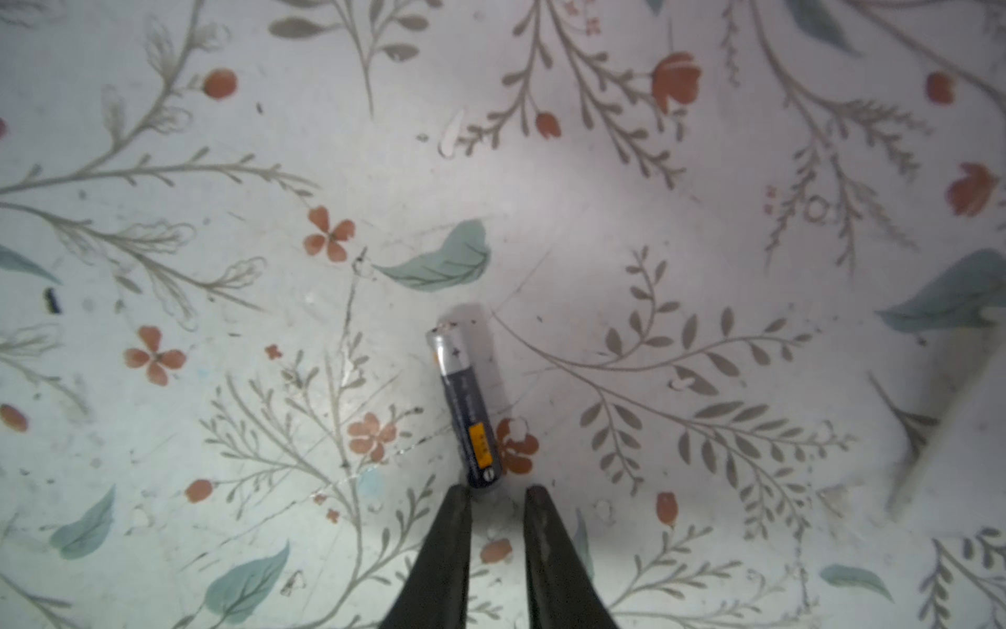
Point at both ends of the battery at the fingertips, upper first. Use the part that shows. column 442, row 323 and column 490, row 487
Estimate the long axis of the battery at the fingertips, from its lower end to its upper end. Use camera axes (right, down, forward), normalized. x=-0.28, y=-0.95, z=-0.10
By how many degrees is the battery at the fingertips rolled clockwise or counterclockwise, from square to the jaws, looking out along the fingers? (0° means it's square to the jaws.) 18° counterclockwise
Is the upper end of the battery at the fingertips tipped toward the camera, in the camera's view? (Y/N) Y
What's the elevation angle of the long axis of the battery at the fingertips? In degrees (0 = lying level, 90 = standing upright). 5°
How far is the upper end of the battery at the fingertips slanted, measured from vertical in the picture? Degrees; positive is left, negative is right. 16
